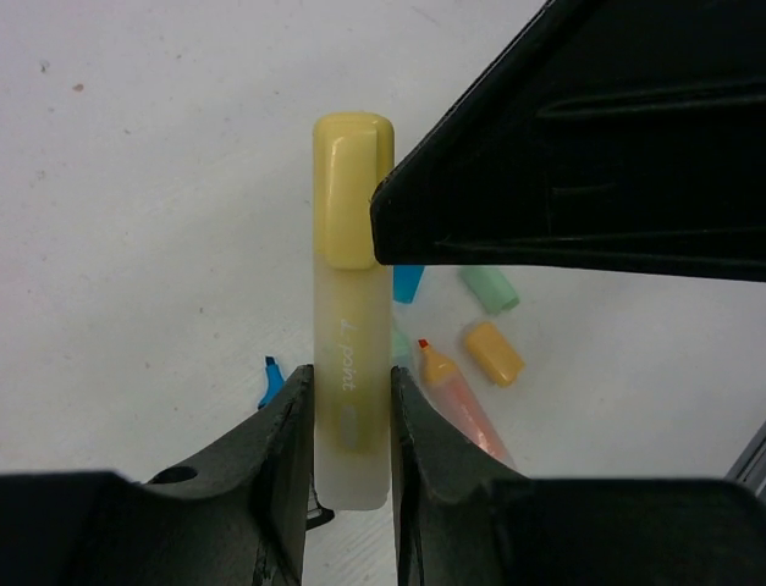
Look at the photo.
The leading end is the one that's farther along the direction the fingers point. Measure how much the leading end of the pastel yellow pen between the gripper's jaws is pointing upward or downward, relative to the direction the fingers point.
upward by 48 degrees
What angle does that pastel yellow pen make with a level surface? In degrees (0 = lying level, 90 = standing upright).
24 degrees
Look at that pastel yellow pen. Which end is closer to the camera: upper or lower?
the upper end
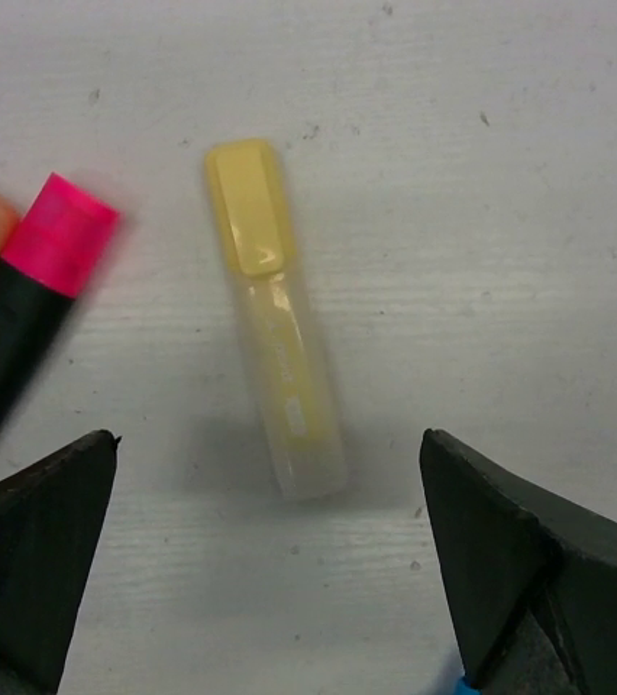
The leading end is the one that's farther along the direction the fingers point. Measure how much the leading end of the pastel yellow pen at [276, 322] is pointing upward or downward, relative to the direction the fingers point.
upward by 47 degrees
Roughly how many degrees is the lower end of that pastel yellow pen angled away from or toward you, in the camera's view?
away from me by 2 degrees
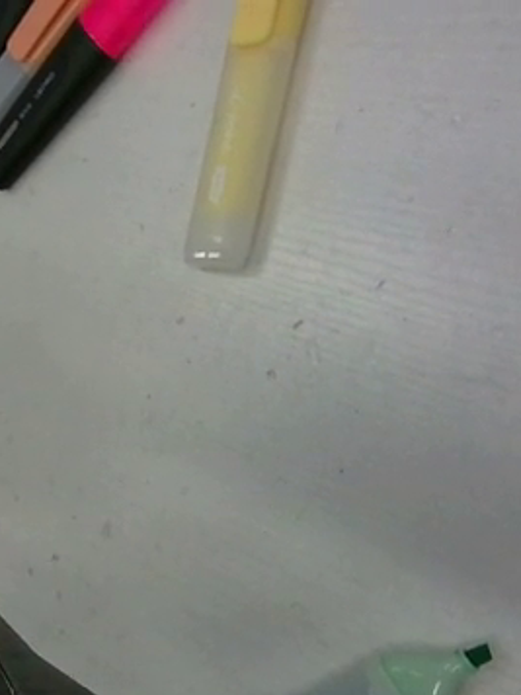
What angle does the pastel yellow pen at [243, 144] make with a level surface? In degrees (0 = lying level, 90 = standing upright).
4 degrees
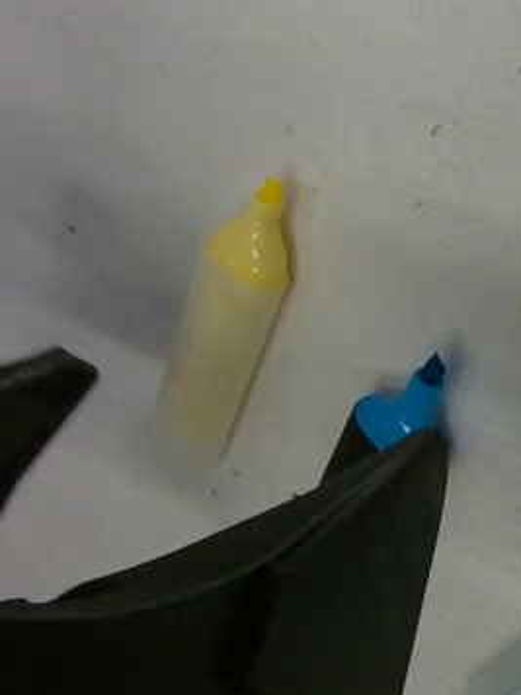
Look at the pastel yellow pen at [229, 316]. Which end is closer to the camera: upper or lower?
the upper end
